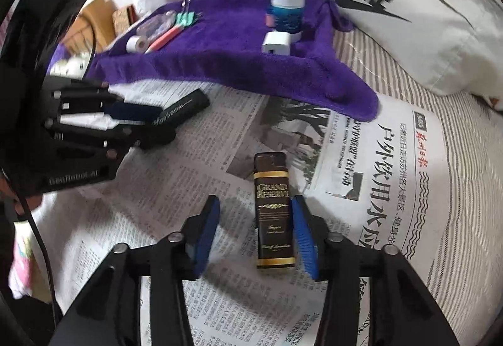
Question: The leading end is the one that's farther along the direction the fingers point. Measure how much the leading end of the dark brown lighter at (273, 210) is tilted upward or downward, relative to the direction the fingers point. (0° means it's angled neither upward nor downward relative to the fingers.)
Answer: Up by 46°.

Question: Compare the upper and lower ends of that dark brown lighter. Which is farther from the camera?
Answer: Upper.

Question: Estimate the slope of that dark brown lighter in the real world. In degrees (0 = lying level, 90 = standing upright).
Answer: 0°.

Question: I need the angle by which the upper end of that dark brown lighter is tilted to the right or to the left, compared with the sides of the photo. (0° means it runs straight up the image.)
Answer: Left by 4°.

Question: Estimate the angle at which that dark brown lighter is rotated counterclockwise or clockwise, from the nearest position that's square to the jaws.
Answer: CCW by 4°.

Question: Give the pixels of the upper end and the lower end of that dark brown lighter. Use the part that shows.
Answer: (268, 152) and (278, 267)

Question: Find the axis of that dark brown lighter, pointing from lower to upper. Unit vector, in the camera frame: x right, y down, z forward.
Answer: (-0.04, -0.92, 0.39)

